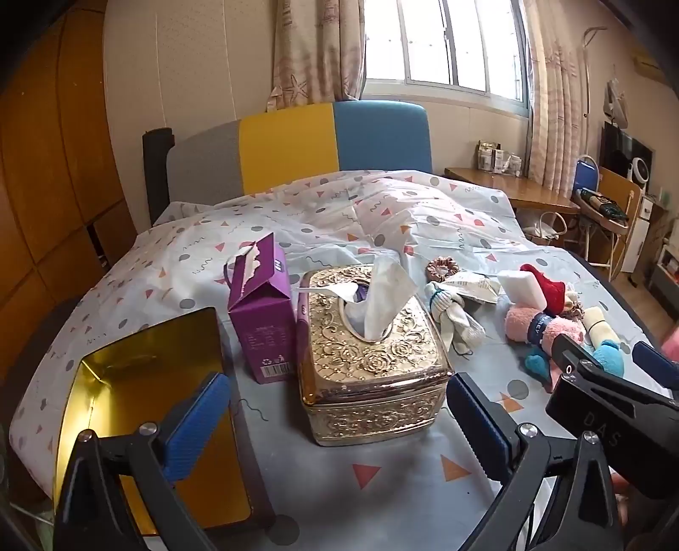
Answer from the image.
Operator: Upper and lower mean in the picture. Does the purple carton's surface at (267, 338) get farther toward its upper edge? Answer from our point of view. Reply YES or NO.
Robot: NO
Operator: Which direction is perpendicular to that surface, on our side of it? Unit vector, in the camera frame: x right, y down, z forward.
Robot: [0.28, 0.52, -0.81]
